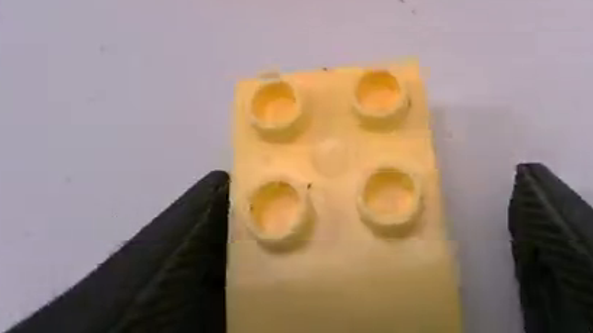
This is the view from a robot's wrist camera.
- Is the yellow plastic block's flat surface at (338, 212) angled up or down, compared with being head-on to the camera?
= up
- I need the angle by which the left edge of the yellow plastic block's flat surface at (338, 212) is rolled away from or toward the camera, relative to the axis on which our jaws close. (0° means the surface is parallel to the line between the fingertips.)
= away by 1 degree
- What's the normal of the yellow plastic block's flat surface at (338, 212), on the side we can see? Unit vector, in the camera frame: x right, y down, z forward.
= [-0.14, -0.32, -0.94]
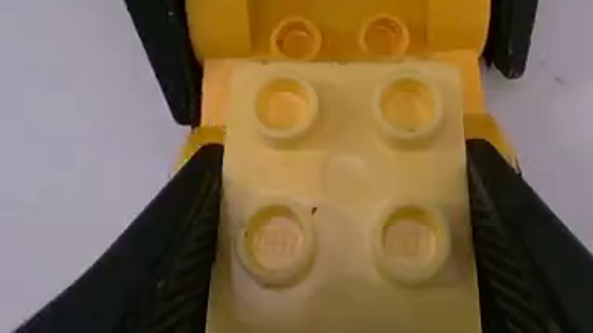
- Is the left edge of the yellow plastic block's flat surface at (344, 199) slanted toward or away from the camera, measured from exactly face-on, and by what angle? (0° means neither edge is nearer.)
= away by 1 degree
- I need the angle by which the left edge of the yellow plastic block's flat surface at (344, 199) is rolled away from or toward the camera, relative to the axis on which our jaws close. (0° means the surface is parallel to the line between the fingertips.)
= 0 degrees
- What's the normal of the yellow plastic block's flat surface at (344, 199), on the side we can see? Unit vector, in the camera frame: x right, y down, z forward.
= [-0.08, -0.18, -0.98]
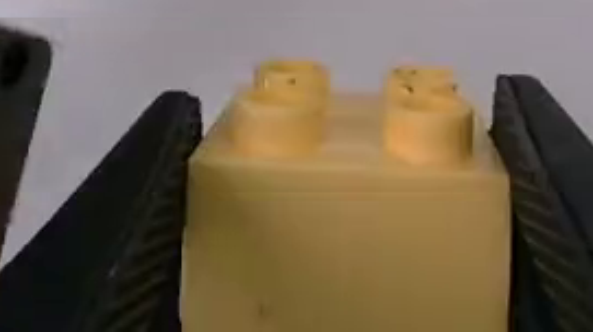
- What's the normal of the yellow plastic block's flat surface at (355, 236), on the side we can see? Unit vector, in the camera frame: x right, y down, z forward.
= [-0.04, 0.29, -0.96]
